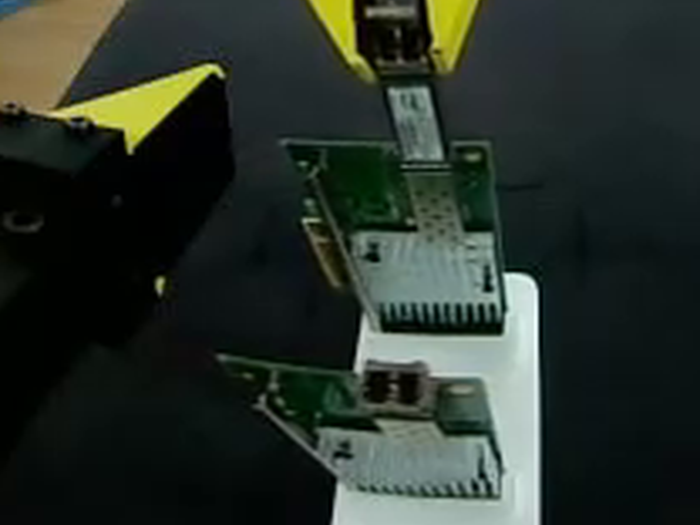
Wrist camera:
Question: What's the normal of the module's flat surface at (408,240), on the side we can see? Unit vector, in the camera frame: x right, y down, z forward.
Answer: x=-0.14, y=0.83, z=-0.53

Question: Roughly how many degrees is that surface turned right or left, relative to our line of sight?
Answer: Left by 8 degrees

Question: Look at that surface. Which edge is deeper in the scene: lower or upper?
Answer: The lower edge

